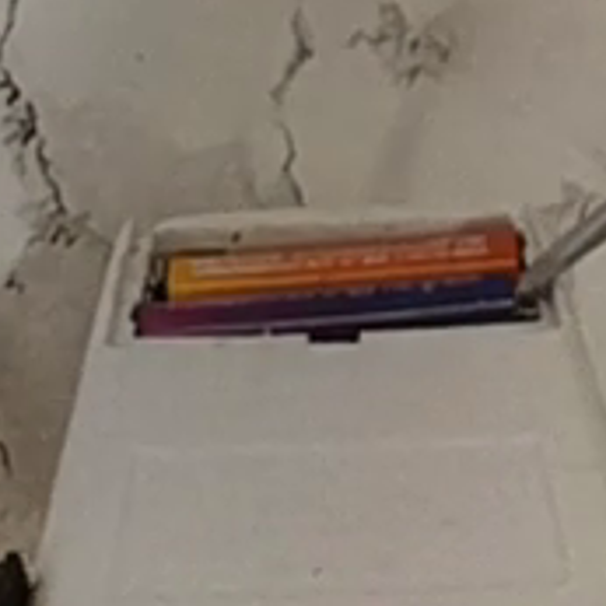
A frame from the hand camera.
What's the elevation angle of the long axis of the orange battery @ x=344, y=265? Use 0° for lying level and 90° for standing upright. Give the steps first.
Ends: right x=521, y=247; left x=166, y=279
Axis, left to right (right, down, forward): x=0.99, y=-0.08, z=-0.06
Up: x=0.13, y=-0.37, z=-0.92
Result: 12 deg
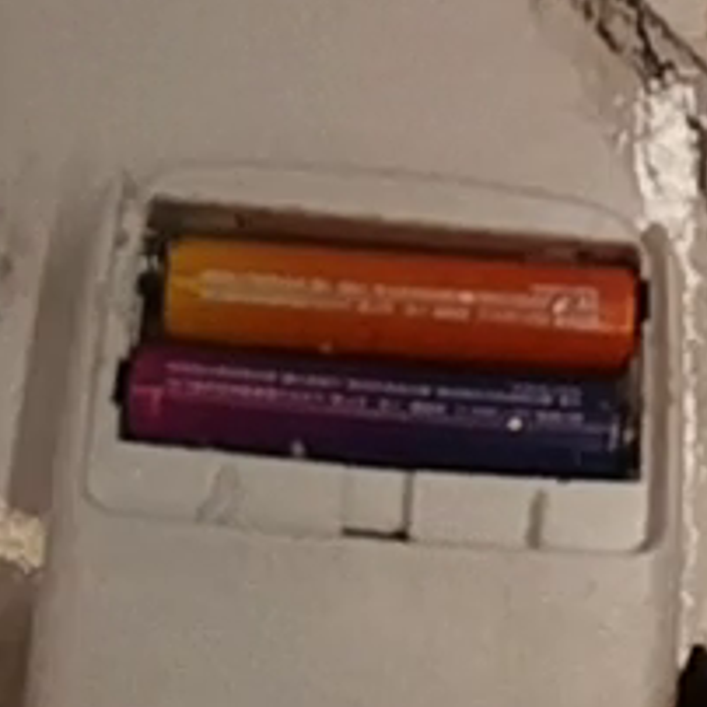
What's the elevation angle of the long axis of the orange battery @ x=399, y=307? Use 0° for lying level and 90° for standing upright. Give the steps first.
Ends: right x=636, y=323; left x=163, y=287
Axis, left to right (right, down, forward): x=0.99, y=0.08, z=0.06
Up: x=0.10, y=-0.22, z=-0.97
Result: 1 deg
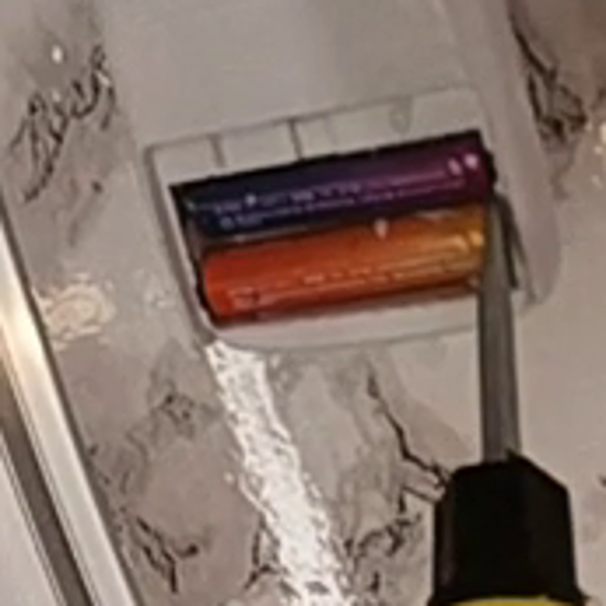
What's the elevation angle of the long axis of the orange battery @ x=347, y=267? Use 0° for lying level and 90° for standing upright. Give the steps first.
Ends: right x=491, y=242; left x=203, y=290
Axis, left to right (right, down, forward): x=0.91, y=-0.14, z=-0.40
Up: x=-0.20, y=0.15, z=-0.97
Result: 11 deg
